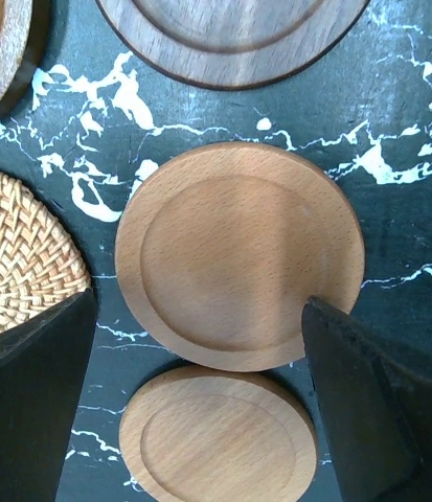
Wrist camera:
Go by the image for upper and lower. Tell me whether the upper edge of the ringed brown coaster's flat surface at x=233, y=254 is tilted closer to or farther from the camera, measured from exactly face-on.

Closer

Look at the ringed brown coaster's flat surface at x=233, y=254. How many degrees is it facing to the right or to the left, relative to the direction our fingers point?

Left by 7°

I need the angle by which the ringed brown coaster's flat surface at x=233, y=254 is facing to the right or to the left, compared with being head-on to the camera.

Left by 3°

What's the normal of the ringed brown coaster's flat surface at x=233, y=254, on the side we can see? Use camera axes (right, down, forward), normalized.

(-0.08, 0.38, -0.92)

